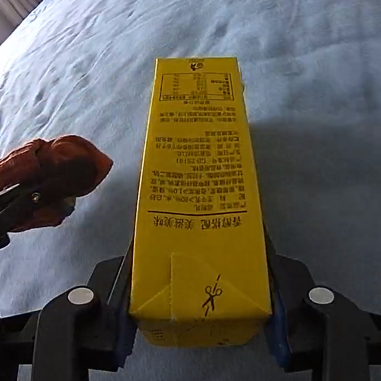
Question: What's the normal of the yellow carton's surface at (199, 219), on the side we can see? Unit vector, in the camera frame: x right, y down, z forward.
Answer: [-0.06, -0.62, -0.78]

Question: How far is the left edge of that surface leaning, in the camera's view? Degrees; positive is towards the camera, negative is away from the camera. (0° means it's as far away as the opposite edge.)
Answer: -3

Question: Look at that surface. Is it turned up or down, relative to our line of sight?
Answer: Up.

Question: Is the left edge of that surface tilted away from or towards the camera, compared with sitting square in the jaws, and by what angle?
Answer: 3° away.

